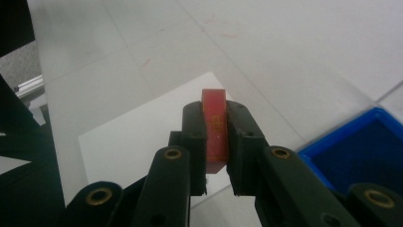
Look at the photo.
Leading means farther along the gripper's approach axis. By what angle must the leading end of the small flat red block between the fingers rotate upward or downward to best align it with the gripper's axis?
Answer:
turn it 45 degrees downward
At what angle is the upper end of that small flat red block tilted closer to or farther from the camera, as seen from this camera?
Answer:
23 degrees farther from the camera
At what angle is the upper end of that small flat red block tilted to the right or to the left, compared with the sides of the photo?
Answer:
4 degrees to the left
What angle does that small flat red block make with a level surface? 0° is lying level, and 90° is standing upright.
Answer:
3 degrees
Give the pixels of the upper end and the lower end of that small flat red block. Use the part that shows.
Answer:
[213, 88] and [219, 173]
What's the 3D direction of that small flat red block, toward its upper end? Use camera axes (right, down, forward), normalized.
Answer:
x=-0.04, y=-0.89, z=0.45
